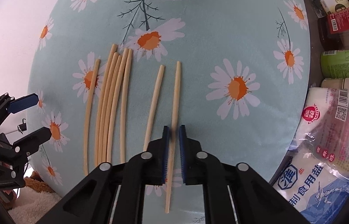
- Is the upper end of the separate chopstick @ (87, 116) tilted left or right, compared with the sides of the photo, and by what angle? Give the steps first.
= Ends: upper (99, 58); lower (86, 175)
Result: right by 6 deg
